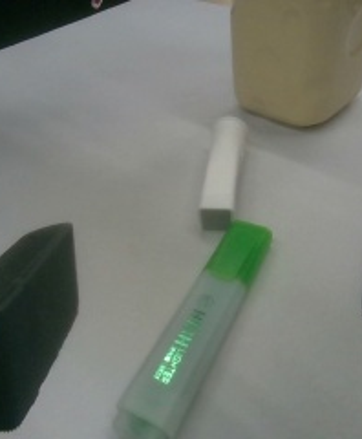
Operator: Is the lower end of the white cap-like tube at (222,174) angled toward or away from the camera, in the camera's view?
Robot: toward
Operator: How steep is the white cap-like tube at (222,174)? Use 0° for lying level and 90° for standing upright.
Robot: 3°
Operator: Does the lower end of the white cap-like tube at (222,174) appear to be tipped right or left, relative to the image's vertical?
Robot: left
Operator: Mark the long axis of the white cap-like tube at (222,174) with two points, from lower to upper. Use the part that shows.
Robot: (212,230) and (233,117)
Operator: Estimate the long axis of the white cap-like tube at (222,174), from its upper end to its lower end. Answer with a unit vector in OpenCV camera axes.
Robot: [-0.19, 0.73, -0.66]
